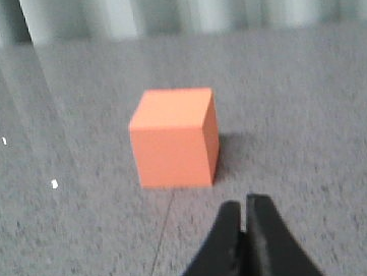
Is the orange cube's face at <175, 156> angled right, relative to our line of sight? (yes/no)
No.
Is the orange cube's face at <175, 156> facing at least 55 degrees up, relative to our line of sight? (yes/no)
No.
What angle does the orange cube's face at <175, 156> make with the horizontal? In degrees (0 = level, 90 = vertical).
90 degrees.
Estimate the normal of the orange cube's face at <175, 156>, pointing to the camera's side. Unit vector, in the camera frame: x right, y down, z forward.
(-0.15, 0.56, -0.82)
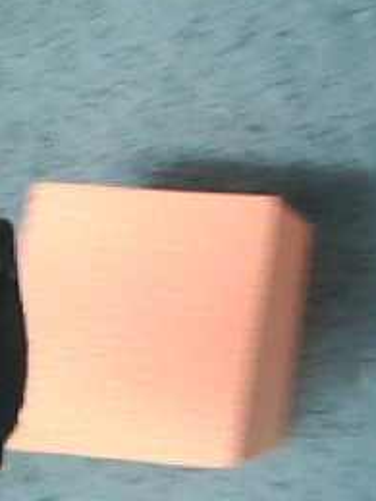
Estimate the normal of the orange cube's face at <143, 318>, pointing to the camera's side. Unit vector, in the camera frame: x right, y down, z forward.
(-0.24, -0.10, -0.97)
